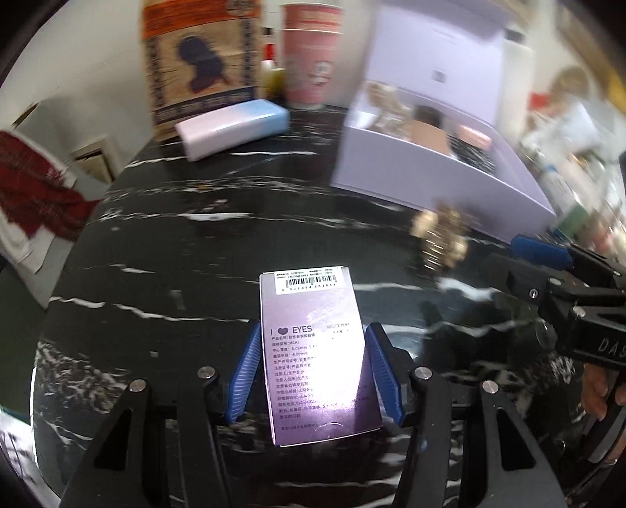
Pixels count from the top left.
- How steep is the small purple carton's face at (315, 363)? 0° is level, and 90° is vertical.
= 1 deg
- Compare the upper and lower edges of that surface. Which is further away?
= The upper edge
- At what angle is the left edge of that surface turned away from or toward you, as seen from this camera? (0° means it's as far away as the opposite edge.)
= 6 deg toward me
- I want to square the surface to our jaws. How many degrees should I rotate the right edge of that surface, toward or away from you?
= Turn it 4 deg toward me
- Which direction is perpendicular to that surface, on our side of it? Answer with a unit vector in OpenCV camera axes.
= x=0.09, y=-0.58, z=-0.81
